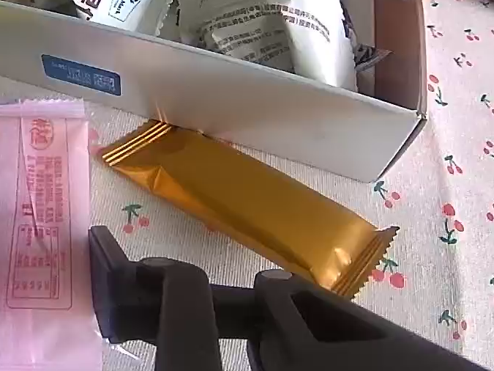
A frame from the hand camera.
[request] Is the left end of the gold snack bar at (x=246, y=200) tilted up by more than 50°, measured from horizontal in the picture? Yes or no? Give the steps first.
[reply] Ends: left (x=112, y=130); right (x=378, y=270)
Result: No.
